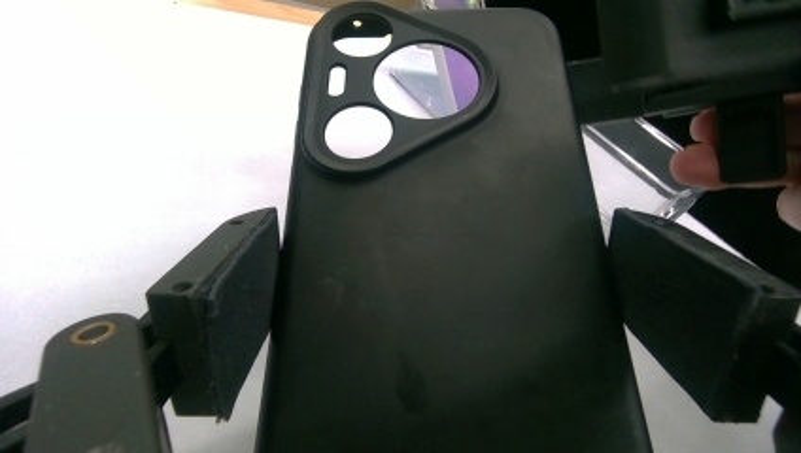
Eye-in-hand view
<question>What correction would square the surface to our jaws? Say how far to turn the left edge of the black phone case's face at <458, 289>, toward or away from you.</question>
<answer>Turn it toward me by 2°</answer>
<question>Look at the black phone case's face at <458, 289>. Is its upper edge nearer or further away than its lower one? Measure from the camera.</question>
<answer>Further away</answer>
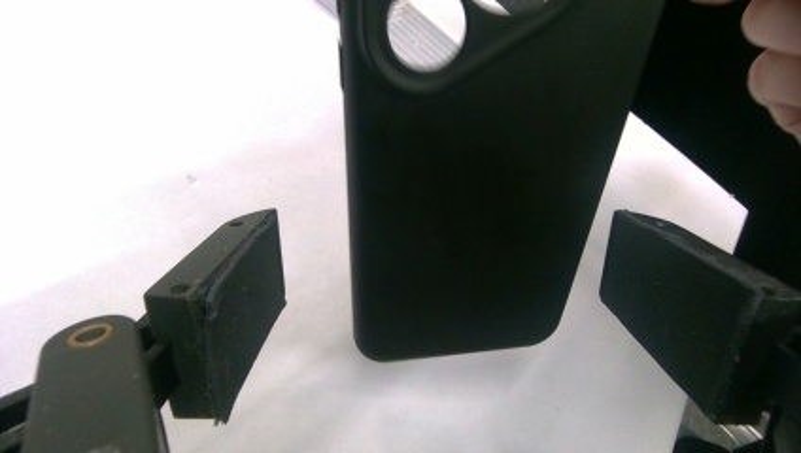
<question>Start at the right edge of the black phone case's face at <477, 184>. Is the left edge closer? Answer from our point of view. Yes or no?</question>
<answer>Yes</answer>
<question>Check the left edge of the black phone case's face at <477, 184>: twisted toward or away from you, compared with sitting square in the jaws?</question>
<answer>Toward</answer>
